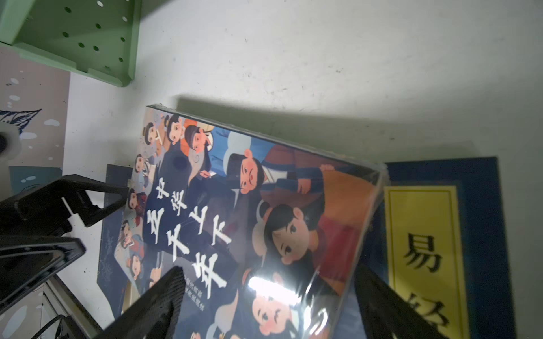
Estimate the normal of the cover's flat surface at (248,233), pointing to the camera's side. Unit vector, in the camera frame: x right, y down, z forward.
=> x=-0.52, y=-0.06, z=-0.85
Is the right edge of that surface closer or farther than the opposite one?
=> Closer
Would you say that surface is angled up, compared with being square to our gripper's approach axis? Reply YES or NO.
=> YES
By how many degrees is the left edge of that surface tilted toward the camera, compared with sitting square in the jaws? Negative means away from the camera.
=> -32
